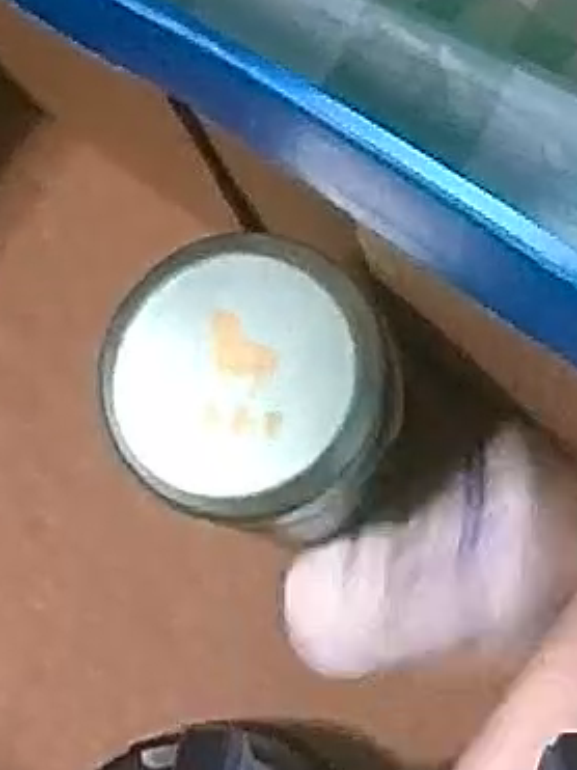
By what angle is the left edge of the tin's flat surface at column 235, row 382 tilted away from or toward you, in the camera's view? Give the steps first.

Normal (right, down, forward): (-0.17, -0.16, -0.97)
Result: 12° away

